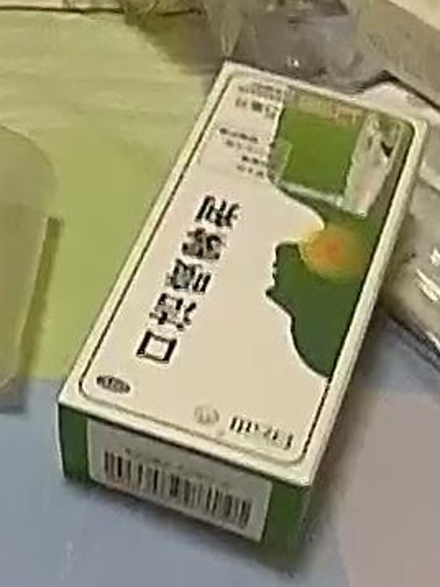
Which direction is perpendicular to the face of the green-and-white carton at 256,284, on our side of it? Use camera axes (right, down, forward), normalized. x=0.07, y=-0.61, z=-0.79
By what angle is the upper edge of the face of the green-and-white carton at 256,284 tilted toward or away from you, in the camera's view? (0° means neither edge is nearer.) Away from me by 38 deg
